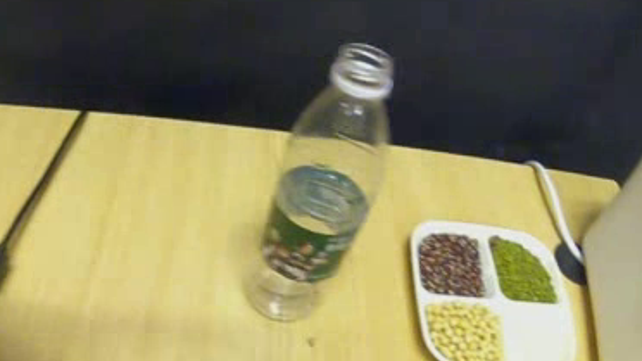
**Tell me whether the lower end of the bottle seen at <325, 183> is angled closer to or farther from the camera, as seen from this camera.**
Farther

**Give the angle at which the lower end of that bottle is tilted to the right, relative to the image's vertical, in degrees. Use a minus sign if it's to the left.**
-21

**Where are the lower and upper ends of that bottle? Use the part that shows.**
<265, 316> and <369, 45>

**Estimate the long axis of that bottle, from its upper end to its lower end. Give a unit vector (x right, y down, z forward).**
[-0.29, 0.82, 0.50]

